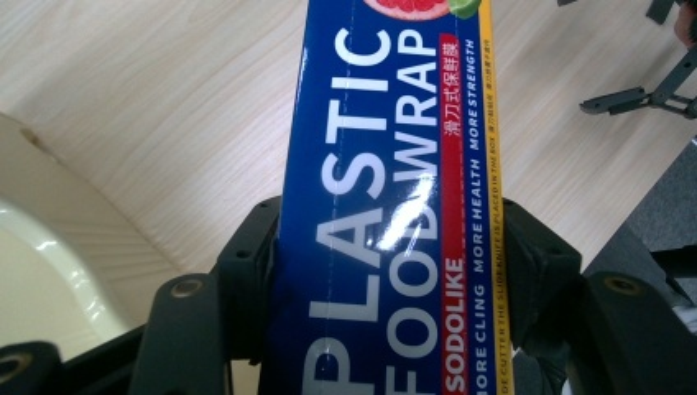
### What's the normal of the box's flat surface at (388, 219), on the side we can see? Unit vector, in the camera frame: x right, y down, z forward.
(0.02, -0.28, -0.96)

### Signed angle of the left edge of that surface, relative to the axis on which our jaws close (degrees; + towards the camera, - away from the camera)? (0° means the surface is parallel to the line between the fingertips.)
1

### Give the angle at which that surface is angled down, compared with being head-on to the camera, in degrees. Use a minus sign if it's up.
-13

